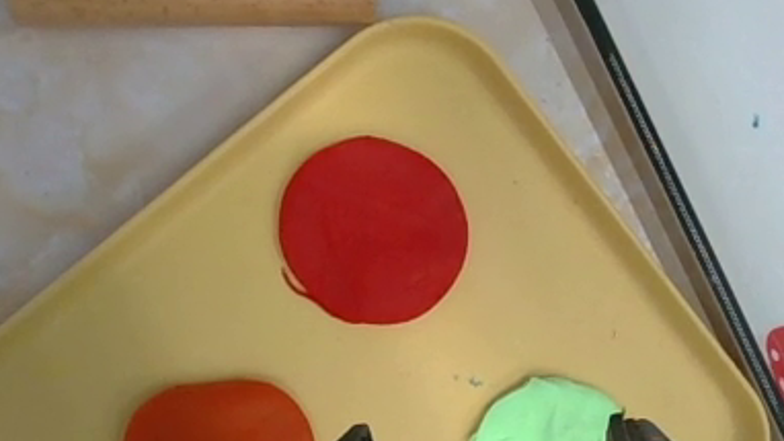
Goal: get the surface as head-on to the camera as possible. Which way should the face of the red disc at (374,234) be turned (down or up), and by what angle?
0 degrees.

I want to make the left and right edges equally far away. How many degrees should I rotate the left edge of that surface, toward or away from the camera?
Turn it 6 degrees away from the camera.

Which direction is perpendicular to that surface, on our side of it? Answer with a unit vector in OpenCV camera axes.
x=0.12, y=-0.01, z=-0.99

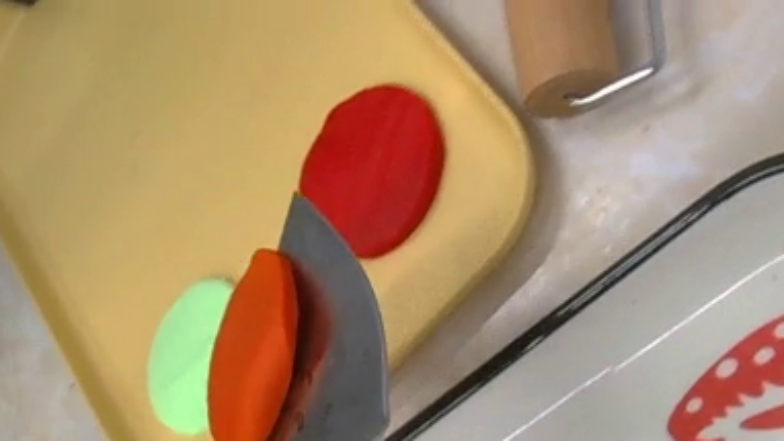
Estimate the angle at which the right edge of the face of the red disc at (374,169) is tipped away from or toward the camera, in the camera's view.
36 degrees toward the camera.

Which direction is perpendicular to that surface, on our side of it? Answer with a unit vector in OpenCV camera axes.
x=-0.55, y=-0.23, z=-0.80

